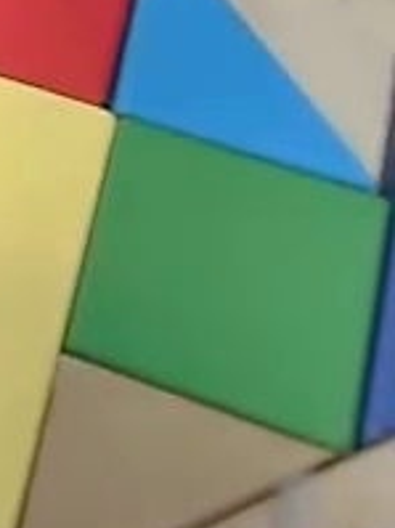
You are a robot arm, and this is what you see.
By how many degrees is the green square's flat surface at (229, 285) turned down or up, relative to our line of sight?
13° up
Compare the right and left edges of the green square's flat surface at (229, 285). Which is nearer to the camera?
left
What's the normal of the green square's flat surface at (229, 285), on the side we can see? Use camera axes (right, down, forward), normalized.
(0.33, -0.22, -0.92)
